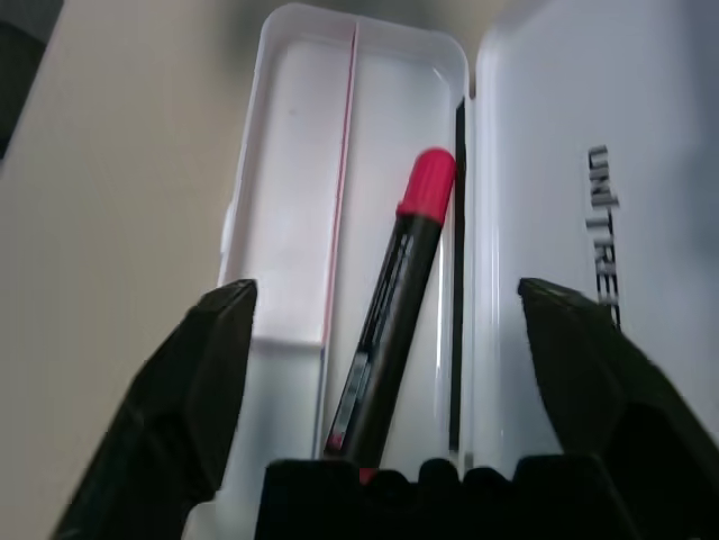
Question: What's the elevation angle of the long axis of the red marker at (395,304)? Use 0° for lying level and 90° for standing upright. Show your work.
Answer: Ends: upper (439,149); lower (349,464)
Axis, lower to upper (right, down, forward): x=0.29, y=-0.91, z=0.29
Up: x=0.14, y=-0.26, z=-0.96
Result: 1 degree

